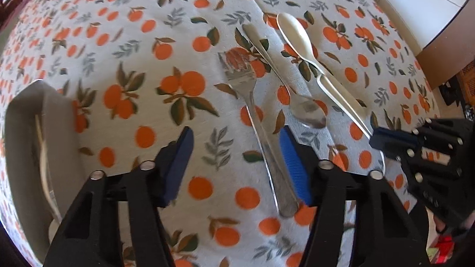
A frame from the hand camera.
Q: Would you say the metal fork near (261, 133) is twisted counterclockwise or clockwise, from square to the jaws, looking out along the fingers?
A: counterclockwise
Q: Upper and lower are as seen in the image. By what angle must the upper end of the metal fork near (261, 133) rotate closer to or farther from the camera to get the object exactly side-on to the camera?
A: turn it 7° closer to the camera
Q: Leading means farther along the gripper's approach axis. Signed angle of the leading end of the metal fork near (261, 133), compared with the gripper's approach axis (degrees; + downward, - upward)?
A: -50
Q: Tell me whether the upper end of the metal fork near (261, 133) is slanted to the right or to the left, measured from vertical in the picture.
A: to the left
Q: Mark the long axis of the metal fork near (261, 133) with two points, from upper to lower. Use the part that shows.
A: (229, 48) and (291, 216)
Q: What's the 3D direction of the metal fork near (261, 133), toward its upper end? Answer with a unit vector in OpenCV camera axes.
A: x=-0.31, y=-0.94, z=0.14
